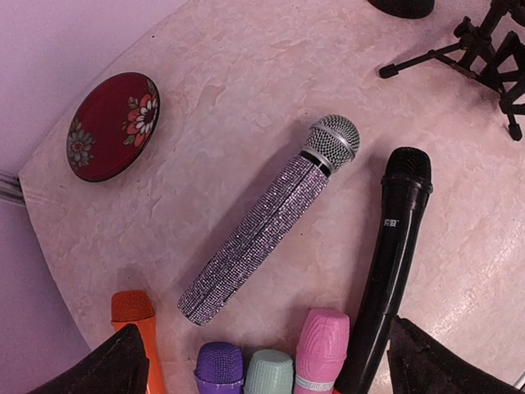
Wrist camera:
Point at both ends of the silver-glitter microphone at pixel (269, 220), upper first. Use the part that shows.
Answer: (347, 119) and (189, 320)
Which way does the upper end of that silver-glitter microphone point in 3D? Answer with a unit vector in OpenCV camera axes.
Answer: (0.61, -0.79, 0.01)
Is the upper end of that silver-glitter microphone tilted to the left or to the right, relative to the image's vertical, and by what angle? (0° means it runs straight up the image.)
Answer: 38° right.
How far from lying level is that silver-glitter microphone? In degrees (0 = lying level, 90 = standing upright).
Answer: 3°.
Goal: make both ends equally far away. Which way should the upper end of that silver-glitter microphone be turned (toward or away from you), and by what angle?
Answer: Turn it 3° away from me.
